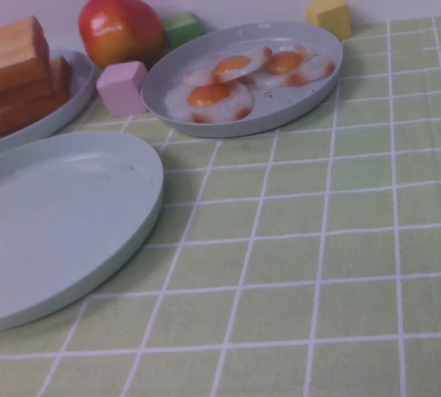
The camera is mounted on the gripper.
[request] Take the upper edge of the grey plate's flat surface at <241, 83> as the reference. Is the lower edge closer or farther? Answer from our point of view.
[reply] Closer
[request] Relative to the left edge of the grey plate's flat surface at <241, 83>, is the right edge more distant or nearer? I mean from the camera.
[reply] Nearer
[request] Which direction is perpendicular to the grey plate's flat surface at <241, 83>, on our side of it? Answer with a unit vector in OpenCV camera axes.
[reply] (-0.31, -0.73, -0.62)
